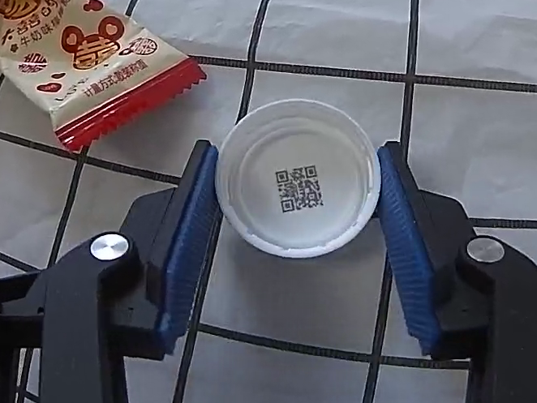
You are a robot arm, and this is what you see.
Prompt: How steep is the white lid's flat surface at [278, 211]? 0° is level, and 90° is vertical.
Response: 14 degrees

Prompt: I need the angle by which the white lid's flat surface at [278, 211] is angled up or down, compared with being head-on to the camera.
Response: 1 degree down

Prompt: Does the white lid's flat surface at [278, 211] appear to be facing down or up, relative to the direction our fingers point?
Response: up

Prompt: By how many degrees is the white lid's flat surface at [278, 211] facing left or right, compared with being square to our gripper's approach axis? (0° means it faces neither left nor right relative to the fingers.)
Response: 8 degrees left

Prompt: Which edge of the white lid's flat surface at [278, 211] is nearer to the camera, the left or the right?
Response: right

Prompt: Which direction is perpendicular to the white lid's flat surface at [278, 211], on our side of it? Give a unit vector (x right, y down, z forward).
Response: (-0.16, 0.00, -0.99)

